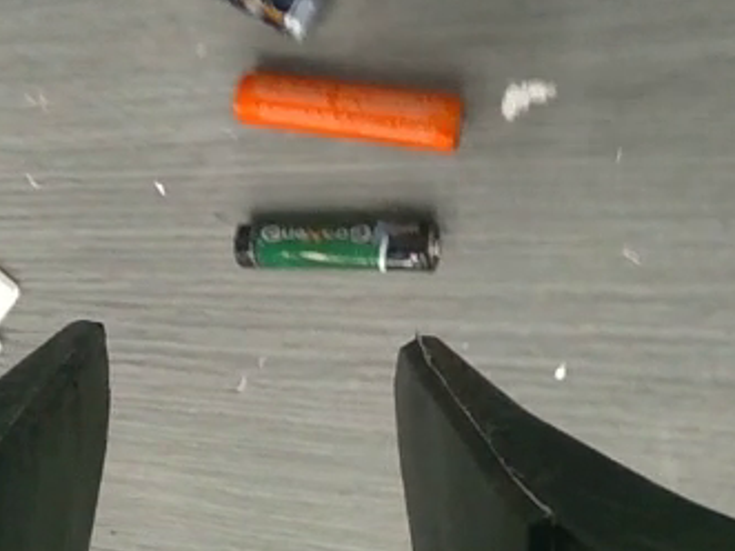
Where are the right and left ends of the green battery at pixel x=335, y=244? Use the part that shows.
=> x=438, y=245 and x=234, y=243
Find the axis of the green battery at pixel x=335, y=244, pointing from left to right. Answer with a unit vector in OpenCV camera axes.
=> [0.95, 0.02, -0.32]
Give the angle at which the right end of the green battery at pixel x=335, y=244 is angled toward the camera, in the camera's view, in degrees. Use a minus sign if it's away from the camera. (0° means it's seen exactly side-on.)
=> 21
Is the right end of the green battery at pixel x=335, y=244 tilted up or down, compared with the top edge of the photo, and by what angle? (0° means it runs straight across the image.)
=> Down by 1°.
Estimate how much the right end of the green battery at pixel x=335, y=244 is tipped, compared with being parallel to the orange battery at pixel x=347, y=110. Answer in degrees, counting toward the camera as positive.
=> 6
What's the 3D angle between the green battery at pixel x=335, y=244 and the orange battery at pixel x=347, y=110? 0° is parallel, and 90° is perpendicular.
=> 10°.
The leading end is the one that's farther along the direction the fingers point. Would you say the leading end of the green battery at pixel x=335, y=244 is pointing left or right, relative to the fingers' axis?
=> Left.
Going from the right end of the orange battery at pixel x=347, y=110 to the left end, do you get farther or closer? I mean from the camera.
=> Farther.
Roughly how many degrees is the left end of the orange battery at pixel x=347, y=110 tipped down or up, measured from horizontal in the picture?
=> Up by 7°.
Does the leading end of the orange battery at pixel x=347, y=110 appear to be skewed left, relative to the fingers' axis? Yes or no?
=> Yes.
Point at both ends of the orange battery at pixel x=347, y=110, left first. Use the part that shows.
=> x=233, y=97 and x=461, y=123
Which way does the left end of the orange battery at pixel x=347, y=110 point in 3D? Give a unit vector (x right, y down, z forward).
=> [-0.96, -0.16, 0.22]
